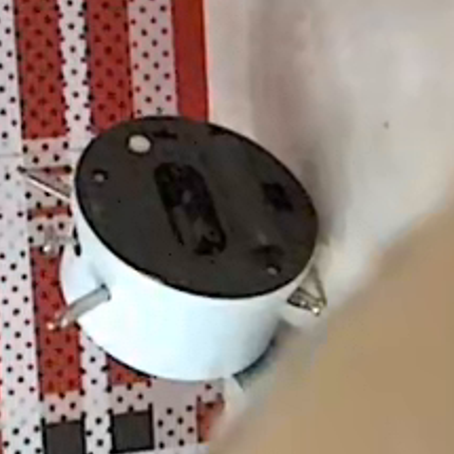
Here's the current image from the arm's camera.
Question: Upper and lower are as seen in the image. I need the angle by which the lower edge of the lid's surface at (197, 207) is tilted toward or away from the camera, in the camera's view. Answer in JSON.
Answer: {"direction": "toward", "degrees": 46}

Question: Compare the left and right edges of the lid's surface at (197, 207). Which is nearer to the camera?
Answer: left

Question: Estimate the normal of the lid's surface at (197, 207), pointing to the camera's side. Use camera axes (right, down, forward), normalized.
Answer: [0.25, -0.69, -0.68]

